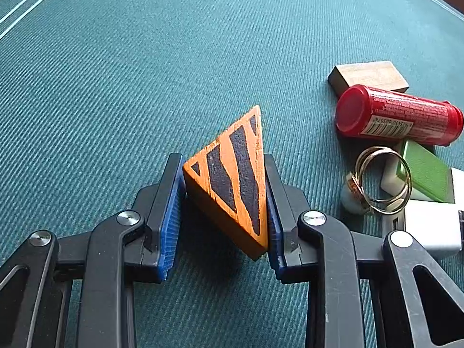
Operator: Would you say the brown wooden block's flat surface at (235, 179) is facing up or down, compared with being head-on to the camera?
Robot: up
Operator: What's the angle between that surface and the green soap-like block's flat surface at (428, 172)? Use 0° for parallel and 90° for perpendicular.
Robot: 8°
